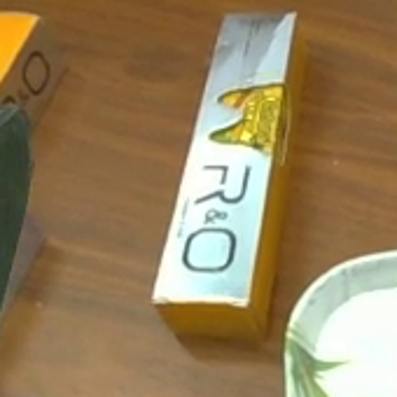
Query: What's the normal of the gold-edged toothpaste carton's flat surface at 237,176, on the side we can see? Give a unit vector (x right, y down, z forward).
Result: (-0.26, -0.53, -0.81)
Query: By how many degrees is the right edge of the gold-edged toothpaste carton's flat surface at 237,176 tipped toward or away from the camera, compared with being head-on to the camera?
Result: toward by 16°
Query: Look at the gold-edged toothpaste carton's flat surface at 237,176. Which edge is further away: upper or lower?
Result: upper
